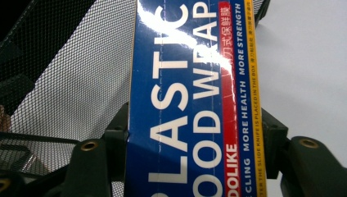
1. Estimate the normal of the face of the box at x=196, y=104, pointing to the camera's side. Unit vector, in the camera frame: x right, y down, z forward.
x=-0.09, y=-0.19, z=-0.98
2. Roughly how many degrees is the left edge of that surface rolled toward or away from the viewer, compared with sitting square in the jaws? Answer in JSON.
{"direction": "away", "degrees": 5}
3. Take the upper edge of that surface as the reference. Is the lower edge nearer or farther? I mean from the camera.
nearer
